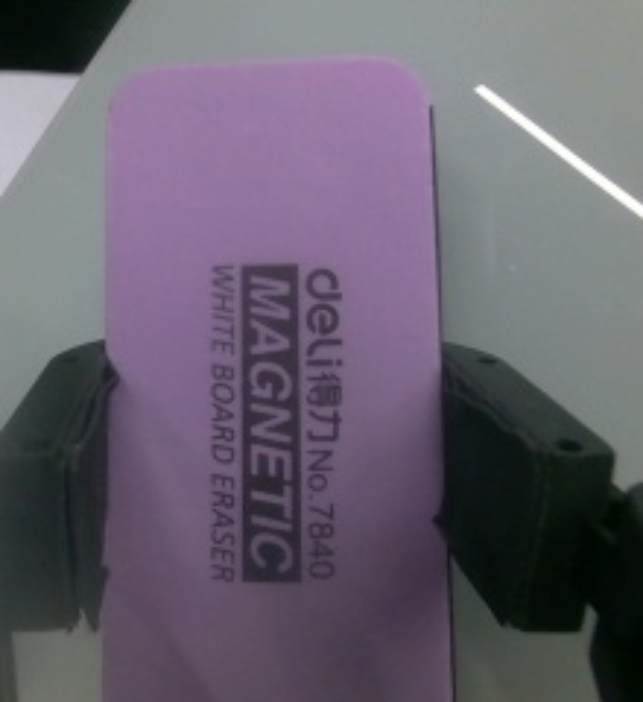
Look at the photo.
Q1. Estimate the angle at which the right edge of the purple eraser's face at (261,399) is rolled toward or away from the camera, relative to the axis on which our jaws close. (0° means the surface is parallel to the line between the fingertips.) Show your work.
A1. Normal (right, down, forward): [0.05, -0.03, -1.00]
Line between the fingertips: [0.98, 0.01, 0.18]
Result: toward by 7 degrees

